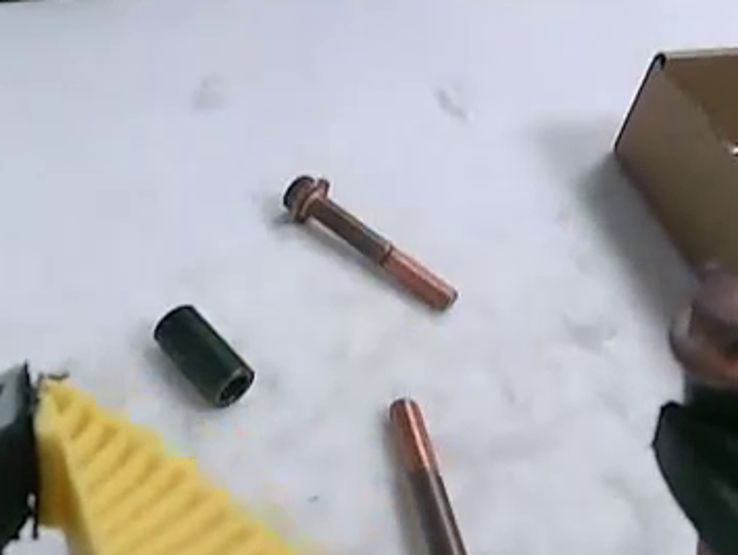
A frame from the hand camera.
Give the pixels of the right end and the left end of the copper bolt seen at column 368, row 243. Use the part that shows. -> column 451, row 305 and column 290, row 184
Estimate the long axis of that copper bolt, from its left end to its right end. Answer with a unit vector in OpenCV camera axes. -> (0.75, 0.60, -0.29)
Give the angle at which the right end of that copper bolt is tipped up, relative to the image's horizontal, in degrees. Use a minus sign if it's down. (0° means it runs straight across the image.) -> -37
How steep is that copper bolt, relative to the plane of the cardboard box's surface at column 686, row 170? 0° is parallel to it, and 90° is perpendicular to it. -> 37°.
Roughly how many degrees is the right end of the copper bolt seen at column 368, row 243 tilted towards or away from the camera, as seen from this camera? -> 18° towards.
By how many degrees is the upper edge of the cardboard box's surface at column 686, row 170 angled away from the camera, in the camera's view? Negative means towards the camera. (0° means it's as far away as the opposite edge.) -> -4
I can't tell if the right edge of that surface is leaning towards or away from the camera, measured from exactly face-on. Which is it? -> Towards.
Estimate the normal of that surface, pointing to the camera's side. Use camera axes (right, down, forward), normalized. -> (-0.96, 0.06, -0.28)
